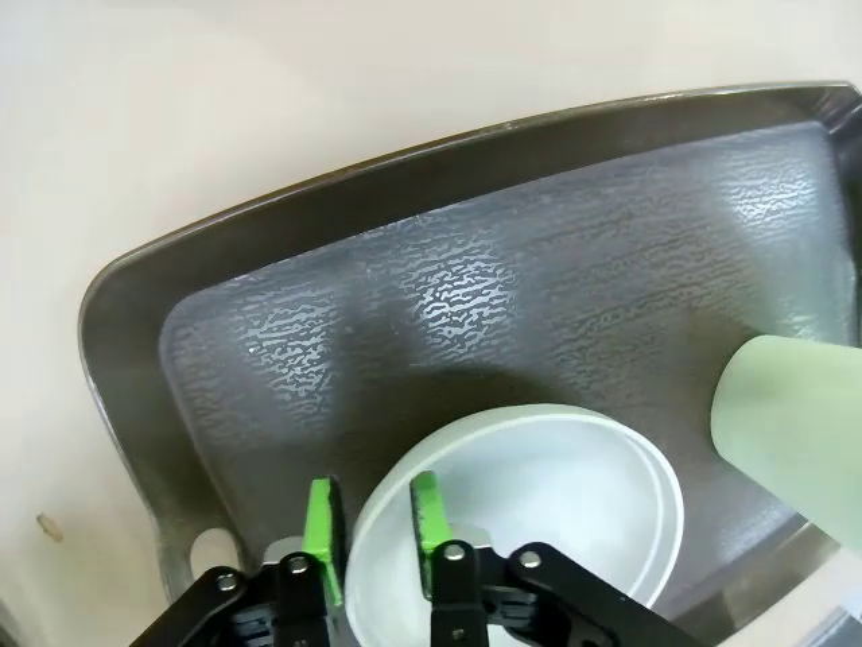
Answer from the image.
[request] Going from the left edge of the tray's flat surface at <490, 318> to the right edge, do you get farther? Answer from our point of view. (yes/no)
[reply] yes
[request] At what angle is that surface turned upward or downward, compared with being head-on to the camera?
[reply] 8° down
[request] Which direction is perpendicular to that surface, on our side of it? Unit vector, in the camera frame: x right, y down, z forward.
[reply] (0.17, 0.15, -0.98)
